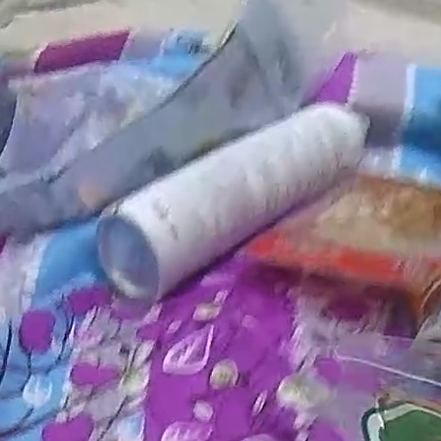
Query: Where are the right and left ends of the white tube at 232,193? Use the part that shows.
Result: 365,121 and 106,275
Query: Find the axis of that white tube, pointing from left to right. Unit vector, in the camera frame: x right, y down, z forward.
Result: (0.66, -0.40, 0.63)
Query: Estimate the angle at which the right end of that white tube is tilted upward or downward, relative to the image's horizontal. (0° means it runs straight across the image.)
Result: 31 deg upward
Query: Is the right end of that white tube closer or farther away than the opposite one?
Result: farther away
